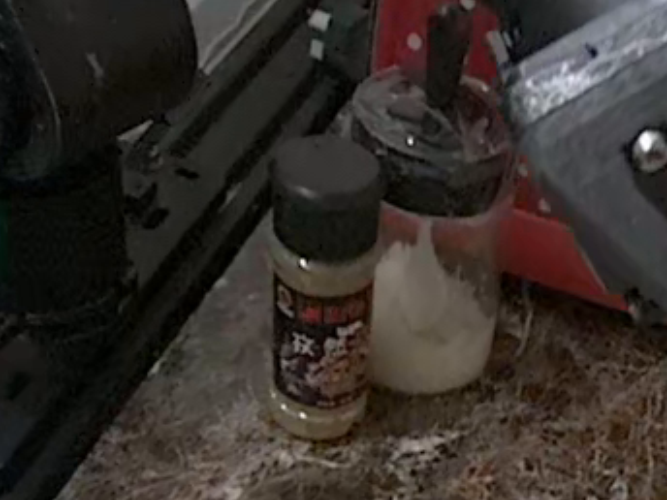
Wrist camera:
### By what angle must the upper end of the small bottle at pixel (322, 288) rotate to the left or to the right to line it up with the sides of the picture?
Turn it 1 degree left

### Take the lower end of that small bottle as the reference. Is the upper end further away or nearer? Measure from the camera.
Nearer

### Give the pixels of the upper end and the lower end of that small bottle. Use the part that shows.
(326, 133) and (318, 441)

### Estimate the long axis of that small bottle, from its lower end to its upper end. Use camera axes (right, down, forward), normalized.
x=0.04, y=-0.83, z=-0.55

